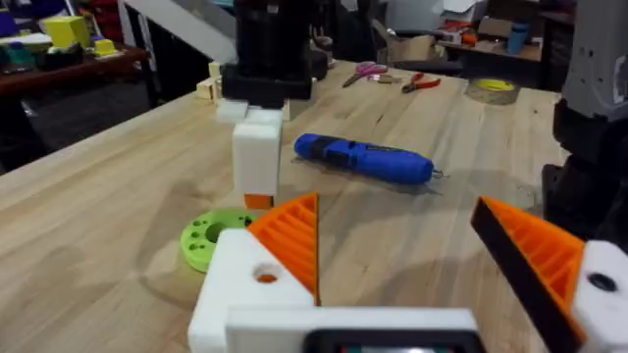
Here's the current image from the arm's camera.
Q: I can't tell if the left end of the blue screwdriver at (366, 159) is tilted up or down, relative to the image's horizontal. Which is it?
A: up
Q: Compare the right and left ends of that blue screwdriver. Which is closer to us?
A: the right end
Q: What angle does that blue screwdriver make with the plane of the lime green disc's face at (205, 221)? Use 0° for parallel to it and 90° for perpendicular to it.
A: 2°
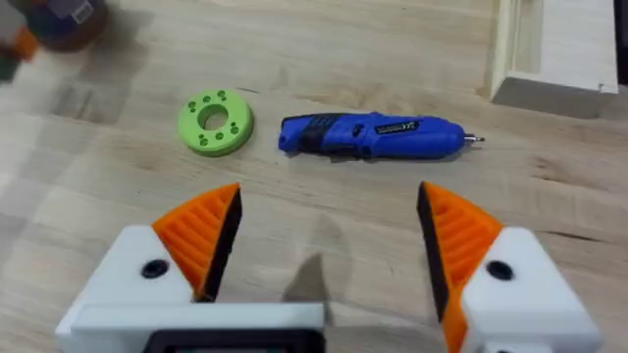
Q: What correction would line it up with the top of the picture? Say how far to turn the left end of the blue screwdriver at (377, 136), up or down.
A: turn it down by 1°
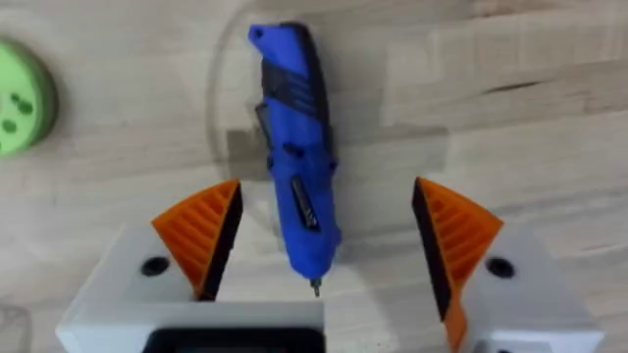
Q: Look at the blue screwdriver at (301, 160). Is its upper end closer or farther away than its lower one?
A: closer
